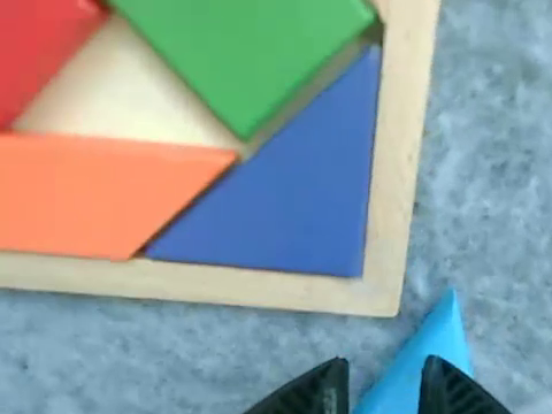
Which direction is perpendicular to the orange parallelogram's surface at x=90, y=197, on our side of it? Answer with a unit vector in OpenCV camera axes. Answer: (-0.23, 0.26, -0.94)
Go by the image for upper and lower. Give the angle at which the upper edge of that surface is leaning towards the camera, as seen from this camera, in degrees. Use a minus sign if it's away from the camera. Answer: 17
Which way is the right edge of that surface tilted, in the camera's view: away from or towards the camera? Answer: Towards.
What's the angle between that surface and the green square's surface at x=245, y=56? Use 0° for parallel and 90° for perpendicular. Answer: 4°.
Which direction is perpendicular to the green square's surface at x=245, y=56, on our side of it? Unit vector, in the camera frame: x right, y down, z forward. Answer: (-0.19, 0.31, -0.93)
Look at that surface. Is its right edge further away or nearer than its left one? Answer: Nearer.
